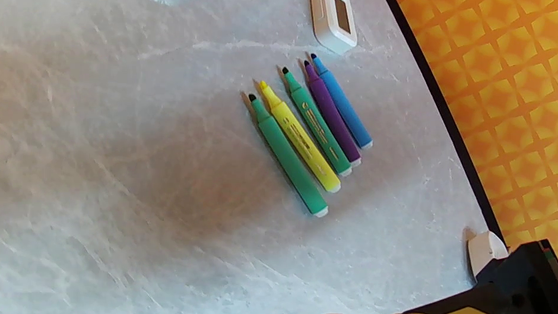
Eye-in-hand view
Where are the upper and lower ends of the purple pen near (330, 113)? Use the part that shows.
(303, 61) and (357, 164)
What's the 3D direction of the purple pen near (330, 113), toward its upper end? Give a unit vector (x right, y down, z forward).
(-0.46, -0.89, 0.06)
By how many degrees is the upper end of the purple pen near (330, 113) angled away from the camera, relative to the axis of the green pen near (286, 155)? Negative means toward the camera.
7
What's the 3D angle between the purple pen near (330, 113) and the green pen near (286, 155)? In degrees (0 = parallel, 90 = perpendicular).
7°
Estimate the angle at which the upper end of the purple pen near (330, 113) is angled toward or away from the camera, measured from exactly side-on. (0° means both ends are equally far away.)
6° away
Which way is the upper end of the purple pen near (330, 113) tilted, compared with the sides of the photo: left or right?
left
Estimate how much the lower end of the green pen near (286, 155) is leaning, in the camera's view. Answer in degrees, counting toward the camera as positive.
-3
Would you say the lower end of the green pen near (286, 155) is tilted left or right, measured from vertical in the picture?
right
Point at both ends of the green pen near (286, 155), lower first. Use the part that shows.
(323, 216) and (250, 94)
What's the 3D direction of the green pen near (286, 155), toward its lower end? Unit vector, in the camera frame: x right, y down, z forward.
(0.51, 0.86, 0.05)
